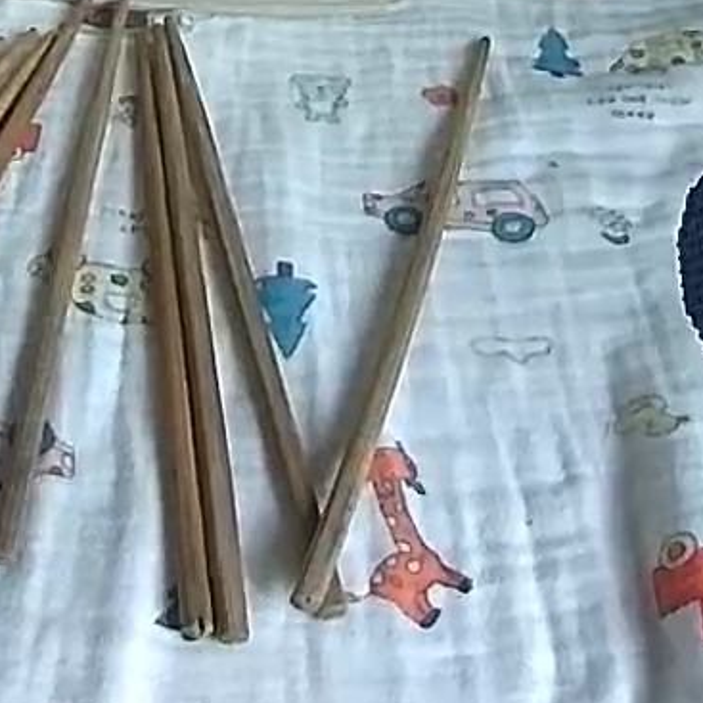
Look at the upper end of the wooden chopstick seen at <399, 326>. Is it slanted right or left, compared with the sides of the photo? right
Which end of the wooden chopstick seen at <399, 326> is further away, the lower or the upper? upper
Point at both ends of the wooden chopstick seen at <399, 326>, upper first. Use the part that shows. <484, 36> and <300, 610>
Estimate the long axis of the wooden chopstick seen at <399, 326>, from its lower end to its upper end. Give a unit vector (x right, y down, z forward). (0.25, -0.73, 0.63)
